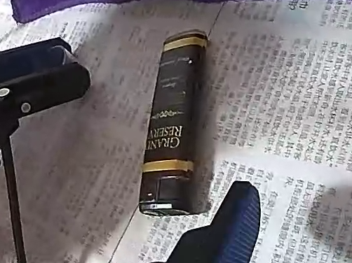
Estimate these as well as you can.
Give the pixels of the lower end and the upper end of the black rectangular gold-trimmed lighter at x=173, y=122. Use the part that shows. x=164, y=216 and x=188, y=29
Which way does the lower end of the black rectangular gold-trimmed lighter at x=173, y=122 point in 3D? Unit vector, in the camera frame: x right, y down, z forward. [-0.12, 0.92, -0.37]
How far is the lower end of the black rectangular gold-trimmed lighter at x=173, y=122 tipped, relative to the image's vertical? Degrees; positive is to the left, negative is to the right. 7
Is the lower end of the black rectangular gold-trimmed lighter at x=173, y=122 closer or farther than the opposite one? Closer
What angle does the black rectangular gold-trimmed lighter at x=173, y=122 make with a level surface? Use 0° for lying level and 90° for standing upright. 1 degree
